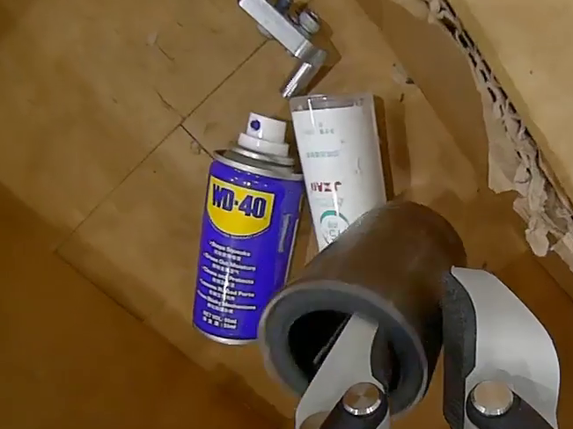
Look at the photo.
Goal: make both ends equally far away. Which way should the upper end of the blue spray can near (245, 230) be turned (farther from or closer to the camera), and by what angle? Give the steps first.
Ends: upper (267, 116); lower (225, 343)
Axis, lower to upper (right, down, forward): [0.21, -0.95, -0.23]
Result: turn it 17° farther from the camera
